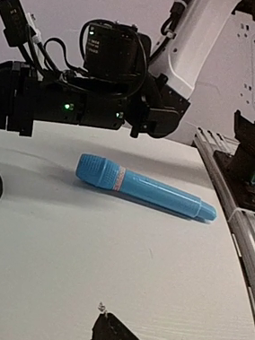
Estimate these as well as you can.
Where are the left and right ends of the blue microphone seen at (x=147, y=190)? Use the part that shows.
(x=78, y=164) and (x=216, y=217)
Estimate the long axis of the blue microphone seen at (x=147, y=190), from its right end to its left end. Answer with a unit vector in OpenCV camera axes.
[-0.93, -0.34, -0.14]
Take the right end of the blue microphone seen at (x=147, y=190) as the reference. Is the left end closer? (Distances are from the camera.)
yes
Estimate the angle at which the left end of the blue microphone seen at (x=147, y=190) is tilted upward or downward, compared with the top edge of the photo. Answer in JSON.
{"direction": "up", "degrees": 21}
